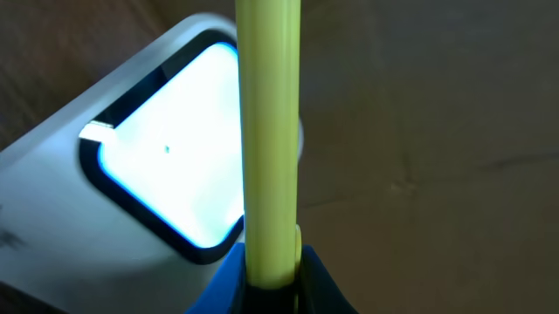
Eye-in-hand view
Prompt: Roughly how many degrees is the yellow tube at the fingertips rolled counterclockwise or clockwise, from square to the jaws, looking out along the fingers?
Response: 1° CCW.

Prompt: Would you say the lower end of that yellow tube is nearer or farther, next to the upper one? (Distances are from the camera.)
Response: Farther.

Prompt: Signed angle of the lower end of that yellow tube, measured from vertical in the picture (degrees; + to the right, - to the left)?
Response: 1

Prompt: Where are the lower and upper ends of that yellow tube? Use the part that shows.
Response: (272, 288) and (268, 0)

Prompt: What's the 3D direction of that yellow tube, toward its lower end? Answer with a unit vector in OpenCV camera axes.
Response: [0.01, 0.96, 0.27]

